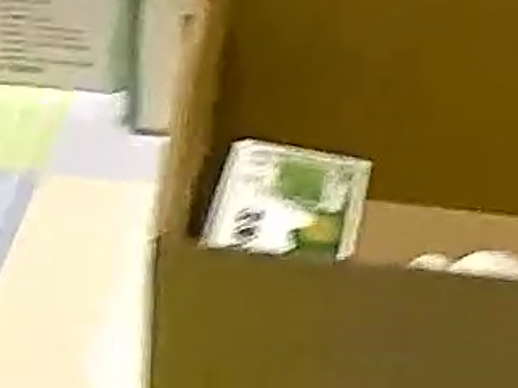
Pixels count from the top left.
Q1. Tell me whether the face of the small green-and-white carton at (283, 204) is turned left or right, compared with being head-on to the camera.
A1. Right

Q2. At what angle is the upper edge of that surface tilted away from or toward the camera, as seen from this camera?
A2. Away by 54 deg

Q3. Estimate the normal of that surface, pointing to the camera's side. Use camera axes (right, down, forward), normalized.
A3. (0.09, -0.81, -0.58)

